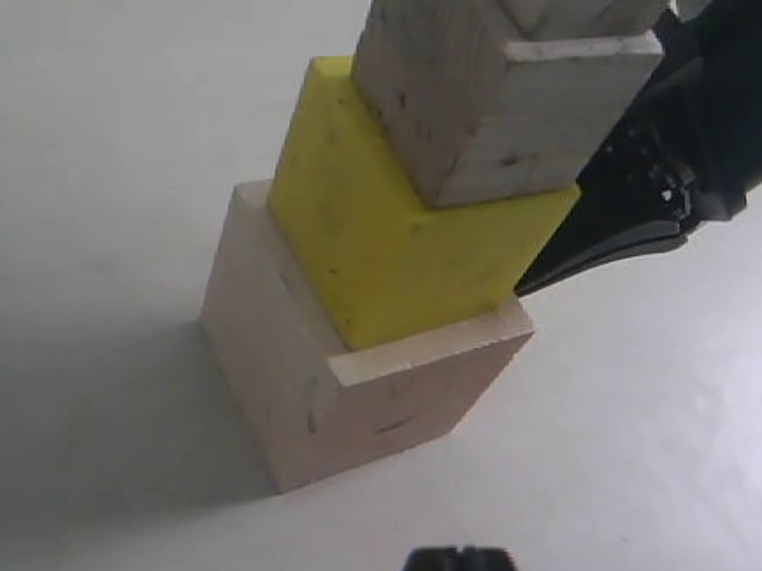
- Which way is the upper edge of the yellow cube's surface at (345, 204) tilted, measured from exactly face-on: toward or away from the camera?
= toward
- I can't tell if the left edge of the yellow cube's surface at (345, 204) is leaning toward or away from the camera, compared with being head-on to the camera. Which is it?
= away
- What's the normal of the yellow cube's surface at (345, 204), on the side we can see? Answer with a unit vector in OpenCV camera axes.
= [-0.87, 0.13, -0.48]
